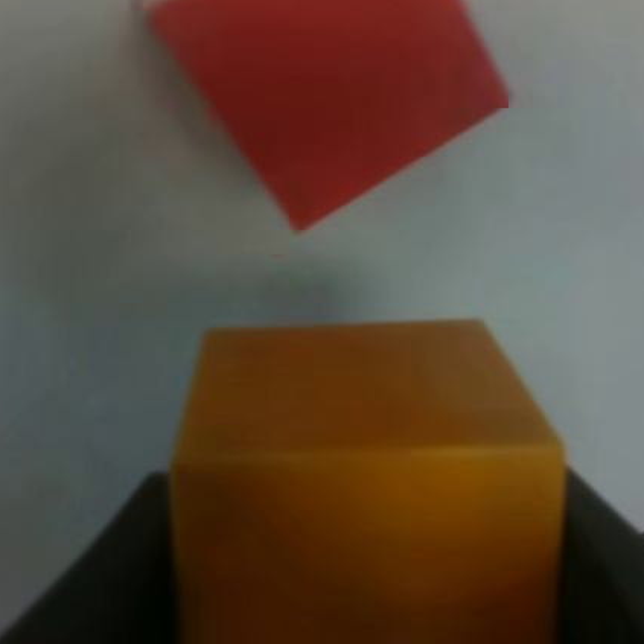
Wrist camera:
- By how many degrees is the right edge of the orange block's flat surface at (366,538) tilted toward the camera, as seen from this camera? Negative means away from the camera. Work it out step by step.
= Normal (right, down, forward): x=0.05, y=0.23, z=-0.97
Result: -6
